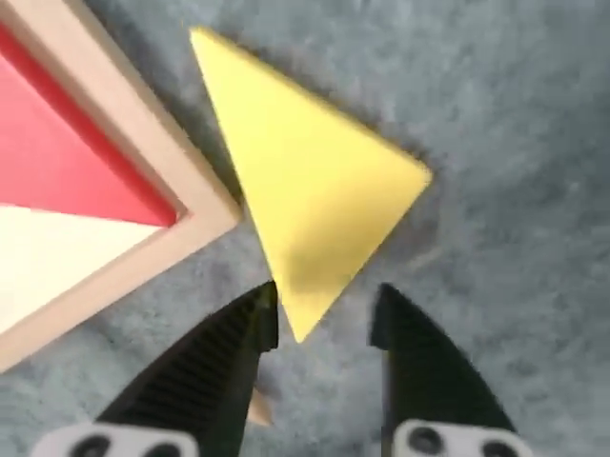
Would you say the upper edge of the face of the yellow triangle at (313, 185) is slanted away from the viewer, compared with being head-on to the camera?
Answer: No.
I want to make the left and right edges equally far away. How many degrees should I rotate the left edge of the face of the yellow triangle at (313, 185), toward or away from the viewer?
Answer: Turn it 3° toward the viewer.
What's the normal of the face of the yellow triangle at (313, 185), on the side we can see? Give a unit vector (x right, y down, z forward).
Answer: (-0.06, 0.46, -0.88)
